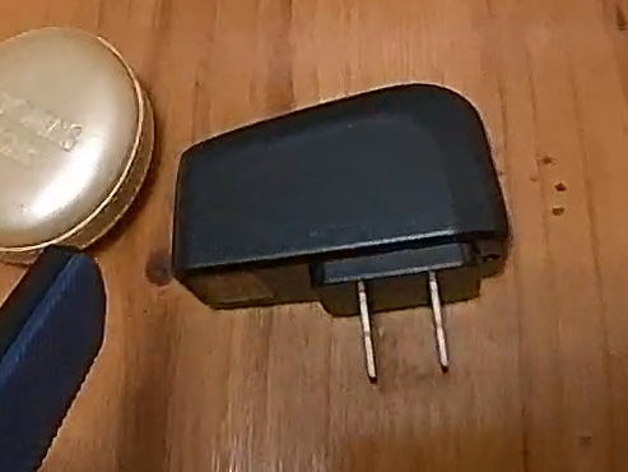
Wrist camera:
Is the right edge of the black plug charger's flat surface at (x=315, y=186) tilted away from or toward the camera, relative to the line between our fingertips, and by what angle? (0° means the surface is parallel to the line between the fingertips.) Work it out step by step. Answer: Normal (right, down, forward): [-0.21, -0.33, -0.92]
Line between the fingertips: [0.99, 0.02, -0.10]
Result: 7 degrees toward
